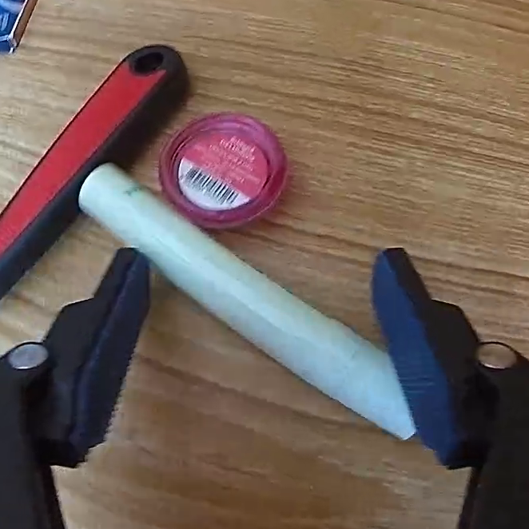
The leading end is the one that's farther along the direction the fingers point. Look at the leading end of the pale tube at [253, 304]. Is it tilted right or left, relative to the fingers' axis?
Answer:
Left
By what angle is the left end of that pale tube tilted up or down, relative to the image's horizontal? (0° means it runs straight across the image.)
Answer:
36° up
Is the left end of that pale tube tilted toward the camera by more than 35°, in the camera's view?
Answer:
No
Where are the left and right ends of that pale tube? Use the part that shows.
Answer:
[89, 175] and [425, 418]
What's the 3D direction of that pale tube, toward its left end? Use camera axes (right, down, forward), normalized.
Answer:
(-0.79, -0.56, 0.24)
